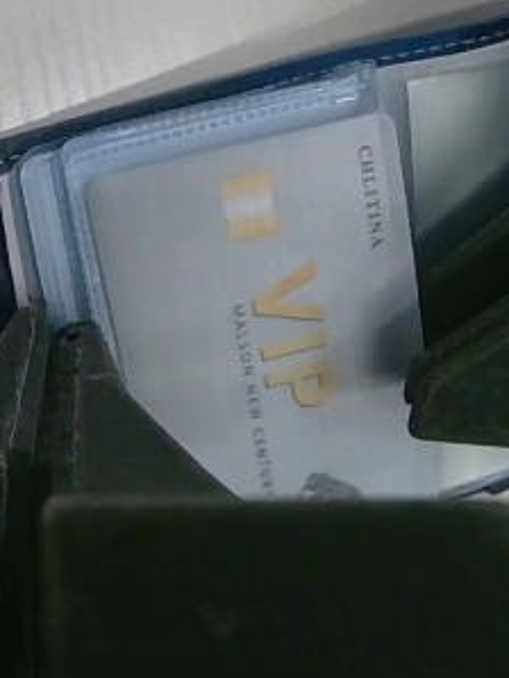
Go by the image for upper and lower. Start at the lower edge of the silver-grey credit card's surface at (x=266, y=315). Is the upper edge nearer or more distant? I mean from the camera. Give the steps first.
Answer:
Normal (right, down, forward): (0.33, 0.32, -0.89)
Result: Nearer.
